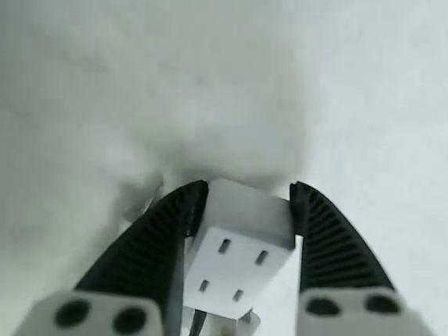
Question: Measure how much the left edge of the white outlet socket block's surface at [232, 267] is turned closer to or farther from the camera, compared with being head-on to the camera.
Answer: Farther by 8°.

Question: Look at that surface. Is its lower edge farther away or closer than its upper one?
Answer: Farther away.

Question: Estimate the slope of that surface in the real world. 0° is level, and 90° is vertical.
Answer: 8°.

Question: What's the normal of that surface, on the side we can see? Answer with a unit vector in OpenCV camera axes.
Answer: [-0.11, 0.61, -0.79]

